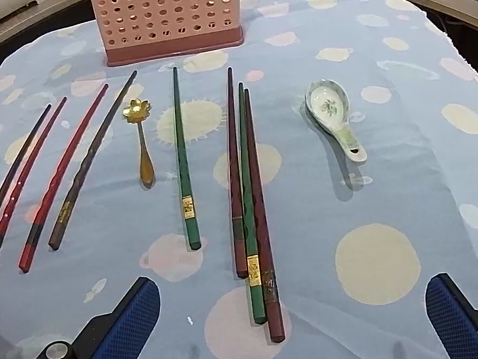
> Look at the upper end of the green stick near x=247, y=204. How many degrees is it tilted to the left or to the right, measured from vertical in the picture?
left by 5°
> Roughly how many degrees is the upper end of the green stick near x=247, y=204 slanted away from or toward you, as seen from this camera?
away by 47°
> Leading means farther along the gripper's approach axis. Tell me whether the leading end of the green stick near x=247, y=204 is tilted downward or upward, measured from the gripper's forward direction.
up
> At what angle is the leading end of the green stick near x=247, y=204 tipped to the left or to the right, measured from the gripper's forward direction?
left by 10°
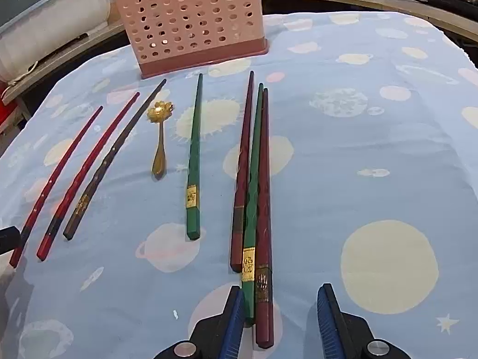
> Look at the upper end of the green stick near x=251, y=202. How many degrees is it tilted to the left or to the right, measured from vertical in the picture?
right by 3°
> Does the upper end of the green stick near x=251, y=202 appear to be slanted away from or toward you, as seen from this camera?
away
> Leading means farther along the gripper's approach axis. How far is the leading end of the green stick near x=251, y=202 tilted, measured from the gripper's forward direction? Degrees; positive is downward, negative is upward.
-37
